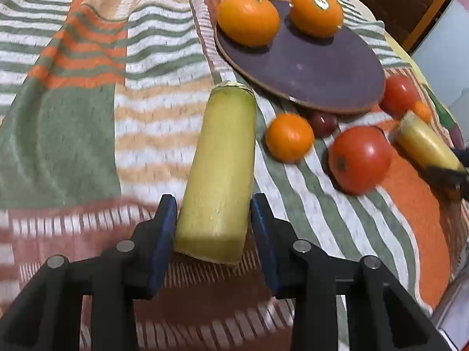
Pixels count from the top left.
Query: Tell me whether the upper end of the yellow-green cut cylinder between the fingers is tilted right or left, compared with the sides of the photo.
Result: Right
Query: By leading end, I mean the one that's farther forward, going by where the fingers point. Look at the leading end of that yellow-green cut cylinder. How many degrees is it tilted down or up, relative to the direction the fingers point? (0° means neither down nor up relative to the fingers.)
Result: Up by 42 degrees
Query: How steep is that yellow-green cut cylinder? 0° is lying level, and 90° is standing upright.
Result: 3 degrees
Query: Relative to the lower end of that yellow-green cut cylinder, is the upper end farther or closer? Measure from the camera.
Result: Farther
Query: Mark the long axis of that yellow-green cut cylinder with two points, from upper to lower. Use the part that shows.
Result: (234,82) and (206,262)
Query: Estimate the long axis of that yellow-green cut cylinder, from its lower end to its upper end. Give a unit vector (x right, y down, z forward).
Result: [0.11, -0.90, 0.42]
